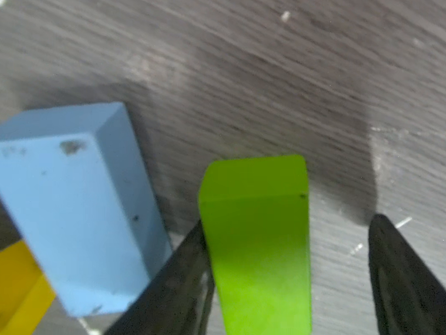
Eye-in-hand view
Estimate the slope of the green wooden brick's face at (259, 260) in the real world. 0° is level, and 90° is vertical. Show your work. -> Normal (right, down, forward): x=-0.18, y=0.62, z=-0.77
Up: x=-0.13, y=0.63, z=-0.76
Result: 3°
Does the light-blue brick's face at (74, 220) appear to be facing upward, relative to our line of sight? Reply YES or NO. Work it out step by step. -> Normal (right, down, forward): x=-0.11, y=0.64, z=-0.76
Result: NO
